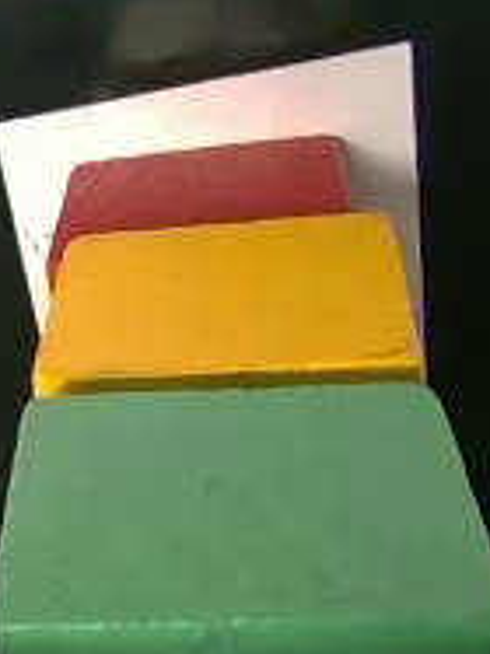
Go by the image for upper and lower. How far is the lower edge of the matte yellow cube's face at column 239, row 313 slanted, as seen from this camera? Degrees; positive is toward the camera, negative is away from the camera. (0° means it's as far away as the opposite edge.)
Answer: 67
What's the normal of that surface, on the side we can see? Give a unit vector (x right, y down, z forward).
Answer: (-0.04, -0.92, -0.40)
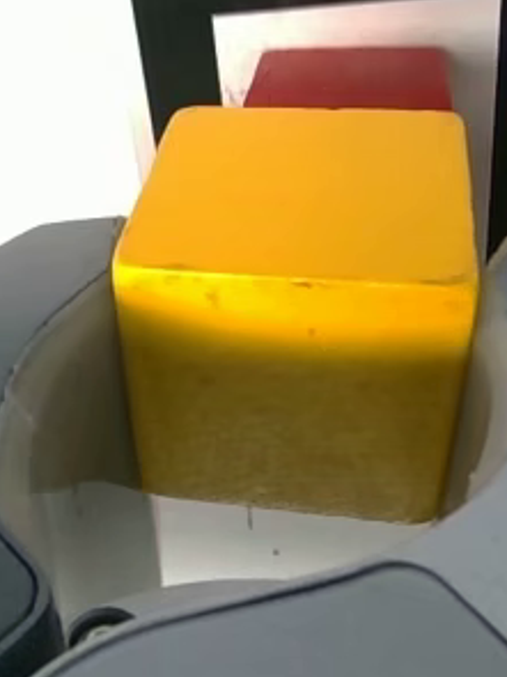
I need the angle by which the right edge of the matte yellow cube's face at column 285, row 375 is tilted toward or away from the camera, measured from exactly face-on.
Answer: toward by 7°
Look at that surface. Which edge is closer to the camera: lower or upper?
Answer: upper
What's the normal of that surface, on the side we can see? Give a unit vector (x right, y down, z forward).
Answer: (-0.13, 0.58, -0.81)
